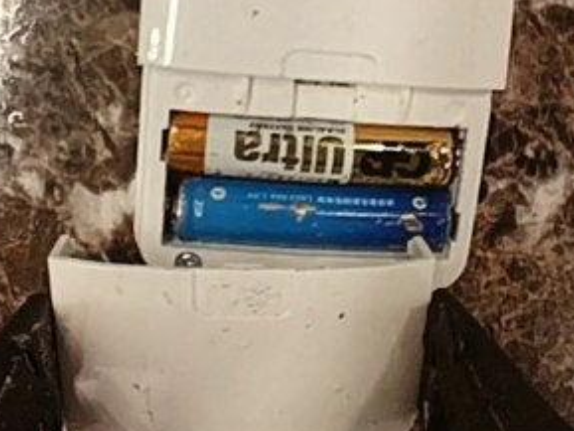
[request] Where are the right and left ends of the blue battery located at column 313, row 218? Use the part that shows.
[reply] column 451, row 222 and column 175, row 208
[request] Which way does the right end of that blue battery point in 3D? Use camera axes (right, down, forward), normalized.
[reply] (0.99, 0.07, 0.08)
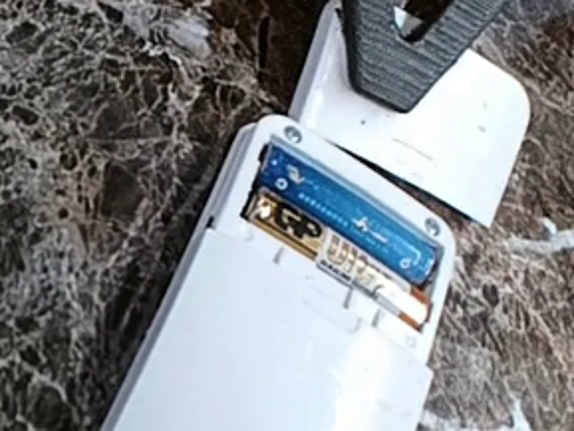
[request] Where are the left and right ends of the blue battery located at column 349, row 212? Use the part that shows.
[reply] column 262, row 158 and column 432, row 270
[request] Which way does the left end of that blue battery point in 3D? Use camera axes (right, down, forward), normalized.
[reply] (-0.85, -0.48, -0.23)
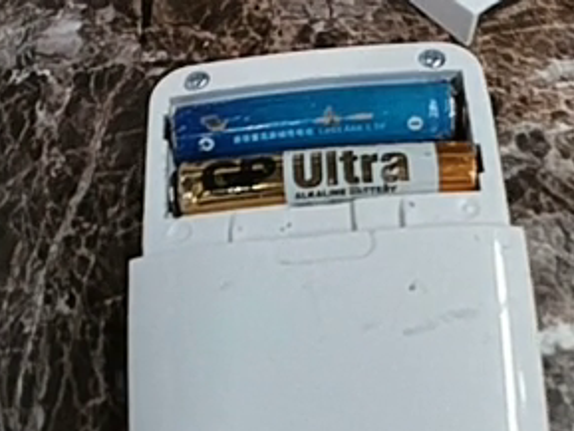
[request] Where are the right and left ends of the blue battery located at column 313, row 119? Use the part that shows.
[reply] column 456, row 111 and column 171, row 138
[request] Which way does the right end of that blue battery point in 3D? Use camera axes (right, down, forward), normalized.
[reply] (0.99, -0.10, -0.09)
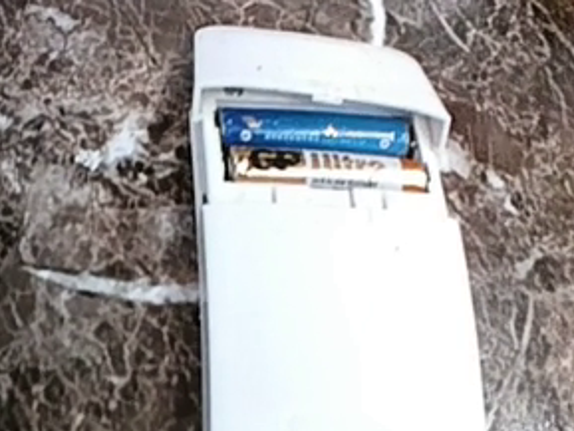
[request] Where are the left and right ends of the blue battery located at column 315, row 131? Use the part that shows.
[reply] column 220, row 127 and column 410, row 139
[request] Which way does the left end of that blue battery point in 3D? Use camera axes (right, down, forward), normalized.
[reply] (-0.98, -0.02, -0.18)
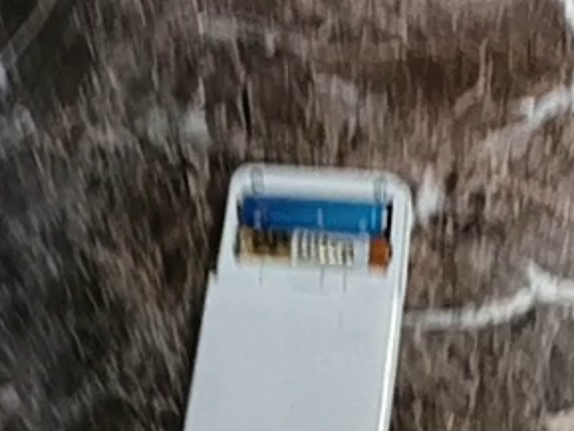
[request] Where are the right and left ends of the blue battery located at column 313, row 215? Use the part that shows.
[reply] column 387, row 220 and column 239, row 210
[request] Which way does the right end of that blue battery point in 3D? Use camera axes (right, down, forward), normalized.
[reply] (0.98, 0.06, -0.20)
